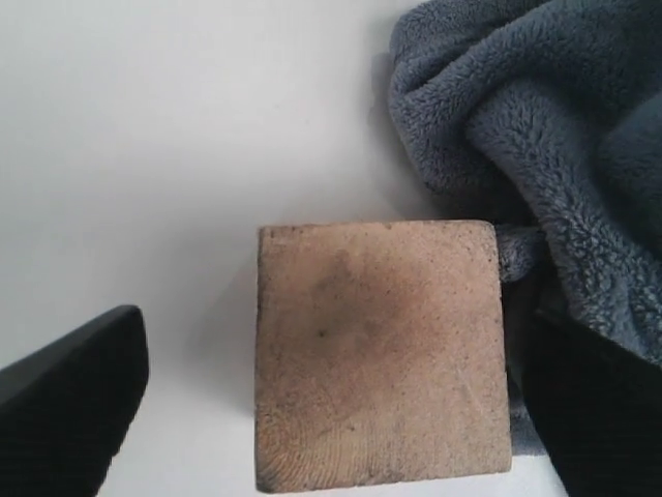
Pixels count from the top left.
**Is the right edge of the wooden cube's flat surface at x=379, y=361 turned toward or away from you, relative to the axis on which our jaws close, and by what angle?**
away from me by 6 degrees

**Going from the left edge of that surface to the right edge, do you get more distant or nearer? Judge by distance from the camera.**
more distant

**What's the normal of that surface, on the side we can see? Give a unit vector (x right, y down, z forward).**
[0.13, -0.08, -0.99]

